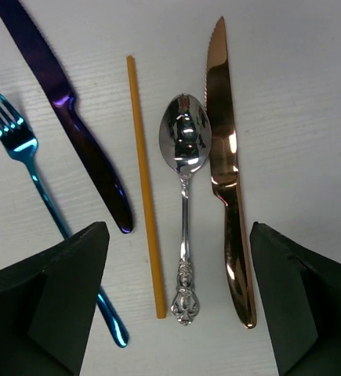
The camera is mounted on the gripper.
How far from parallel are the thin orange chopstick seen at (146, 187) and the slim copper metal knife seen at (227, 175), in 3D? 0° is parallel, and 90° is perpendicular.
0 deg.
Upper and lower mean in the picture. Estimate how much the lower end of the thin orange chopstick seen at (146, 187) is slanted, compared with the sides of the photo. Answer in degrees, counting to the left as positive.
-7
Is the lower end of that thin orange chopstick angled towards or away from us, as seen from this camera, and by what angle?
Away from us by 7 deg.
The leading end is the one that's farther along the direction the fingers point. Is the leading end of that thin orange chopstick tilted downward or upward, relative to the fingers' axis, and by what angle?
Upward by 47 deg.
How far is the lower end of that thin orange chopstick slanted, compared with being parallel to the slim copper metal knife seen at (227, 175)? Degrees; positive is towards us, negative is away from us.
0
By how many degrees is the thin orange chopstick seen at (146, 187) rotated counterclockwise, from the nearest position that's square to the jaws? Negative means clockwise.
8
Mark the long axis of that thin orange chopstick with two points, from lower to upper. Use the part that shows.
(163, 318) and (129, 55)
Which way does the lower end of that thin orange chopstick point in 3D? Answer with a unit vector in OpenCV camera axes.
x=0.12, y=0.99, z=0.11
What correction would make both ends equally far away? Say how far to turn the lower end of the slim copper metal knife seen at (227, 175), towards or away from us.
Turn it towards us by 6 deg.
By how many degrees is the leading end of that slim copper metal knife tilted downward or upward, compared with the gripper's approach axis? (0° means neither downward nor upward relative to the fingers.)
Upward by 47 deg.
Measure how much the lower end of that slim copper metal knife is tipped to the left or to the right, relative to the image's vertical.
To the right by 6 deg.
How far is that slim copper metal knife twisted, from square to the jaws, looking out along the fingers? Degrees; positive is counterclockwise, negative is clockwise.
9
